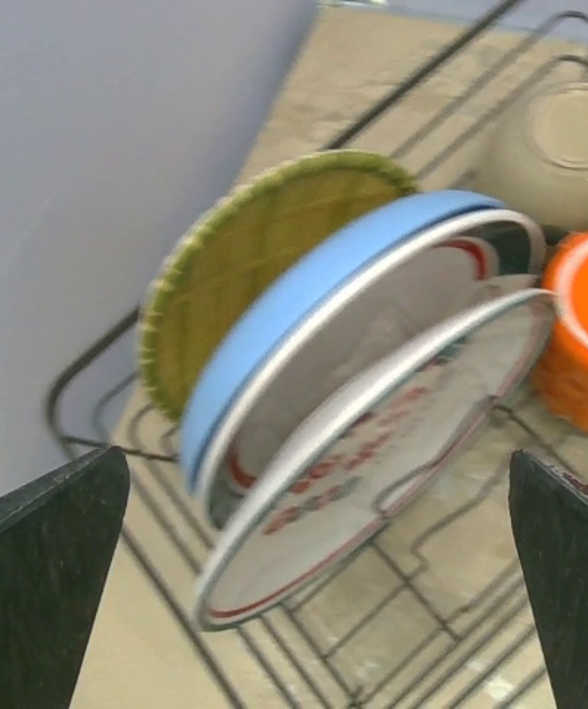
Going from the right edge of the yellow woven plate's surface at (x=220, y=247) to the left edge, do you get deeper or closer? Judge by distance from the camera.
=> closer
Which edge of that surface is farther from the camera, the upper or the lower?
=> lower
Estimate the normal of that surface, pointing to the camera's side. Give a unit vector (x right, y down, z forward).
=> x=0.61, y=0.61, z=-0.50
